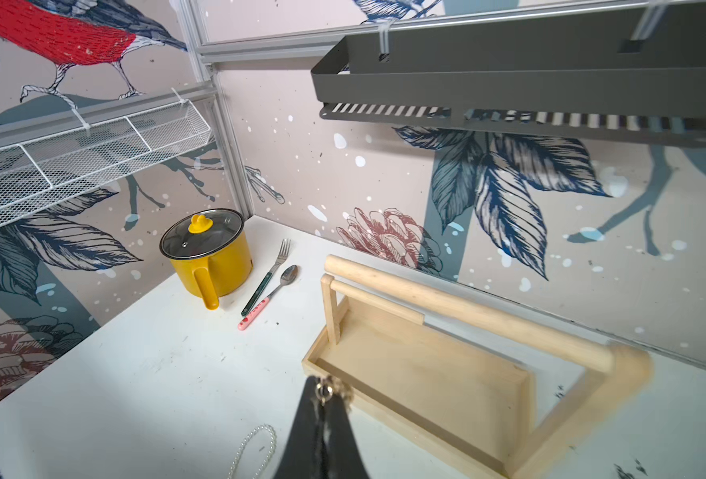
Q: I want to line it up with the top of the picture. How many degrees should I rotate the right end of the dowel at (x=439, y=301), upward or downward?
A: turn it 20° up
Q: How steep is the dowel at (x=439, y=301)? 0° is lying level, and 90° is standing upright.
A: 2°
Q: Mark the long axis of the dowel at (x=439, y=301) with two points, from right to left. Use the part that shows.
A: (x=614, y=364) and (x=325, y=260)
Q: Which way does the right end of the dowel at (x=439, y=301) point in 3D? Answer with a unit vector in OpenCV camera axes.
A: x=0.91, y=0.26, z=-0.33
